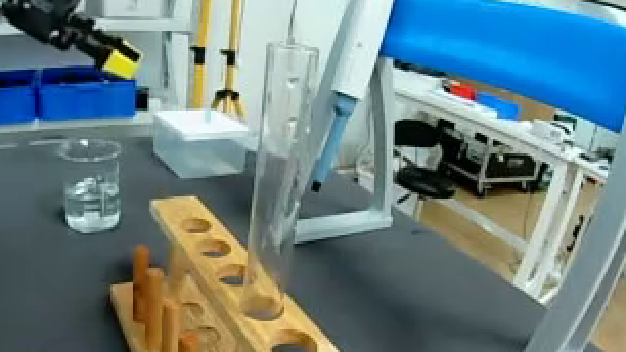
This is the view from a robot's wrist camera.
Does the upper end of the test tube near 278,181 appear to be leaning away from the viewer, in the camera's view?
No
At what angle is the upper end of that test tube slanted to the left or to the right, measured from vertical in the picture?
7° right
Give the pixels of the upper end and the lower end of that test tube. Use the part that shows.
293,43 and 259,319
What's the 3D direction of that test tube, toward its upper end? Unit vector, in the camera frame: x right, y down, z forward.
x=0.15, y=-0.90, z=-0.40
